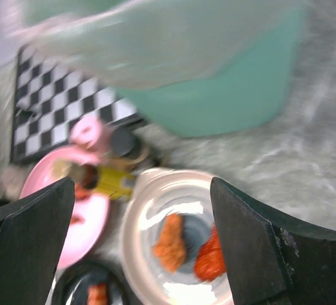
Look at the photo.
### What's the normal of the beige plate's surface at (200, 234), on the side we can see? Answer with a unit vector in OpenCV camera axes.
[-0.35, -0.25, -0.90]

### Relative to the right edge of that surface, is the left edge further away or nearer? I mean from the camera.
further away

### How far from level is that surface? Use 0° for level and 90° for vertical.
2 deg

